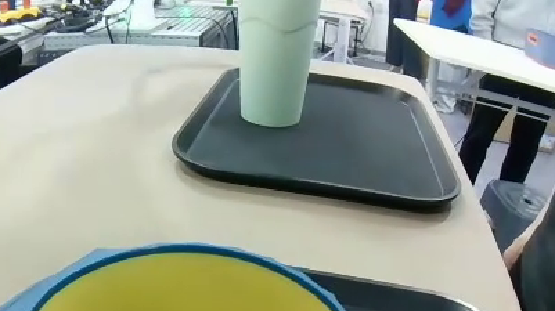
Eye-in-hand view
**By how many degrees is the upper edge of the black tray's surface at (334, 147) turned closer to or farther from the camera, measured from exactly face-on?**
67 deg farther

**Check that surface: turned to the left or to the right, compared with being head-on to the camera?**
right

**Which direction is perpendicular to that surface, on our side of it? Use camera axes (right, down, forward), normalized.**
x=0.09, y=-0.91, z=-0.41

